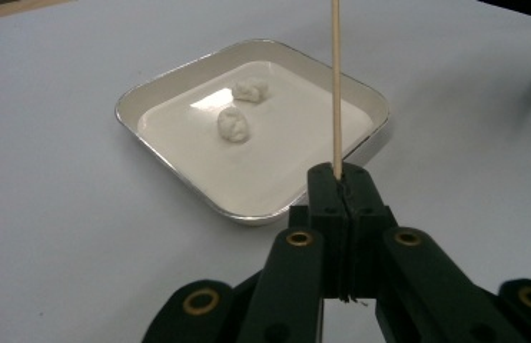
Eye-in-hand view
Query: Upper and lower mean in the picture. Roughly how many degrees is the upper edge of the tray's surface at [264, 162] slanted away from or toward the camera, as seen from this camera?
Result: 42 degrees away.
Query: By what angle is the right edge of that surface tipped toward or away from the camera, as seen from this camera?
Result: 2 degrees toward.
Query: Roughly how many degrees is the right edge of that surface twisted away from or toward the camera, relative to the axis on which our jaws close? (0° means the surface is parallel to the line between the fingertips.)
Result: 4 degrees away.
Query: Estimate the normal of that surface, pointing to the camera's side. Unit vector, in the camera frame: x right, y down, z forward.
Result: [-0.02, -0.65, -0.76]
